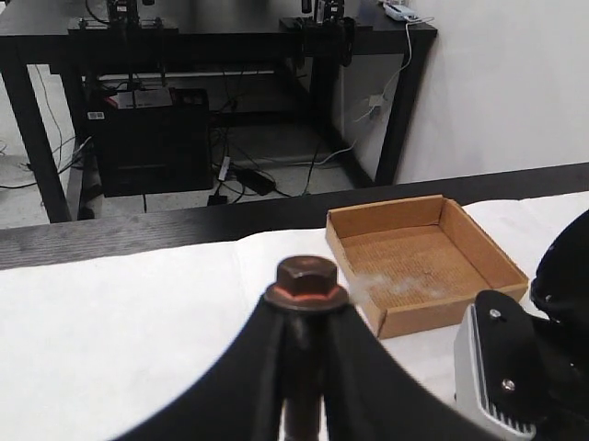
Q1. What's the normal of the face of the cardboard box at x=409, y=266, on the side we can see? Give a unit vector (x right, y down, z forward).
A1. x=0.06, y=-0.78, z=-0.62

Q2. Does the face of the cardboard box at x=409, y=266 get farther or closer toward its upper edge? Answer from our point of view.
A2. Farther.

